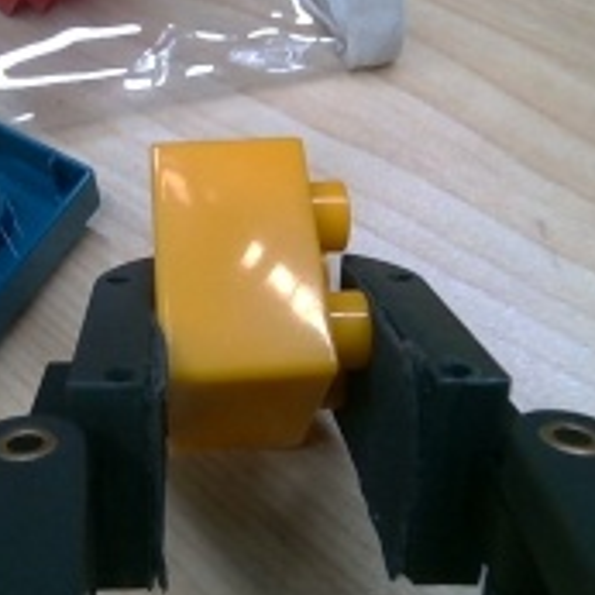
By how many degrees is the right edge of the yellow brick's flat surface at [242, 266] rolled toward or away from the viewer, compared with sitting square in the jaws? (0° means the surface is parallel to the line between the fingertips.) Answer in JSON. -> {"direction": "toward", "degrees": 4}
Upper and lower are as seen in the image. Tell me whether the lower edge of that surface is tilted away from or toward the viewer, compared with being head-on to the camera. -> toward
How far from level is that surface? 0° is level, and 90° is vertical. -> 3 deg
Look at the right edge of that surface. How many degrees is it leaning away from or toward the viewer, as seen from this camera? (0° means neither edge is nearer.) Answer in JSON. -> {"direction": "none", "degrees": 0}
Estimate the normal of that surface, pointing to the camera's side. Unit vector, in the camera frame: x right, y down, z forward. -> (0.06, -0.47, -0.88)
